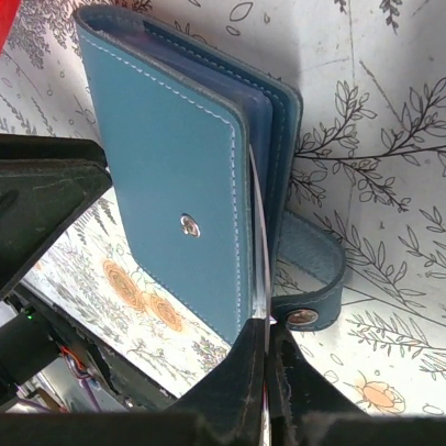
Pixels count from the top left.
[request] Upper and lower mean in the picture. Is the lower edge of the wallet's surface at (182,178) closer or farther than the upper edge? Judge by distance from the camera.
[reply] farther
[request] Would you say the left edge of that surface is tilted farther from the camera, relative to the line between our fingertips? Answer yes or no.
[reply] yes
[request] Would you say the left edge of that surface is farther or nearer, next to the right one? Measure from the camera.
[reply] farther
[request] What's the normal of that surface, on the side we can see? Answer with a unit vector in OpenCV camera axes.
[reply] x=-0.74, y=0.46, z=-0.49
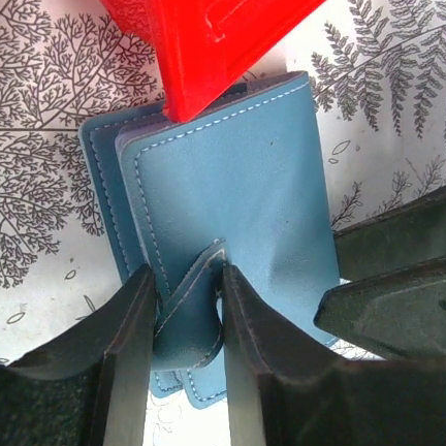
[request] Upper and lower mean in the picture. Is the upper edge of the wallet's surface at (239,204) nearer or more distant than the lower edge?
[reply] nearer
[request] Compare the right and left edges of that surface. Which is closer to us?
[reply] left
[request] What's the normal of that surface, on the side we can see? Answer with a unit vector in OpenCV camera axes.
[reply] x=0.56, y=0.26, z=-0.79
